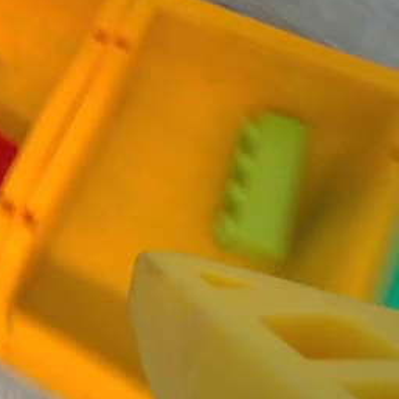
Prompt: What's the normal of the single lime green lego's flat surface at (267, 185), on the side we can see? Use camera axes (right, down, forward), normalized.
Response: (0.14, -0.26, -0.96)

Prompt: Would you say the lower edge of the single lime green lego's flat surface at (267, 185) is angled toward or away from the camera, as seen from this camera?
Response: toward

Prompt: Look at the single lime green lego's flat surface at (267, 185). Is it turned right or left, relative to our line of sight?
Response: right

